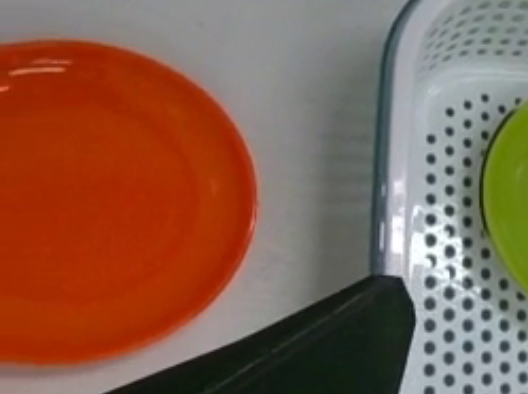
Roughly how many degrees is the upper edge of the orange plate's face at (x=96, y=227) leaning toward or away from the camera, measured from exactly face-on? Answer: away by 12°
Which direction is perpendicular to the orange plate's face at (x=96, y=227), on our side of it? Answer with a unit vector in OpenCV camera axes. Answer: x=0.05, y=-0.23, z=-0.97
